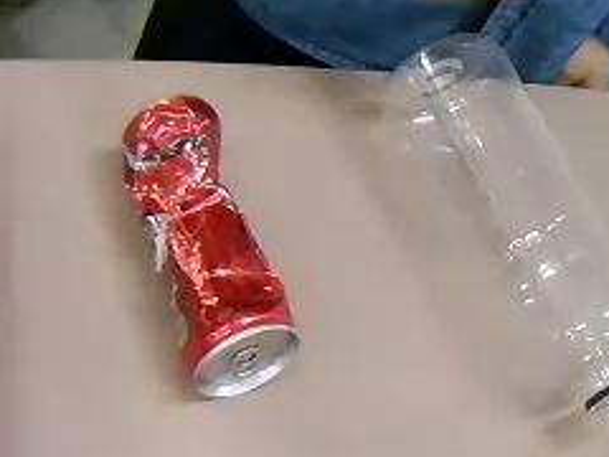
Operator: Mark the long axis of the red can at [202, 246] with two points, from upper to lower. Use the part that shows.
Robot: [152, 106] and [262, 383]
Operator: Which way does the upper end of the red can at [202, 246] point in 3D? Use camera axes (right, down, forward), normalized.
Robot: (-0.40, -0.80, 0.44)
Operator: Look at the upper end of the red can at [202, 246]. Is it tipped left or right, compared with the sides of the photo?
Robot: Left.
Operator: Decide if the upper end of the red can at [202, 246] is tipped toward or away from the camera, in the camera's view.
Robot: Away.
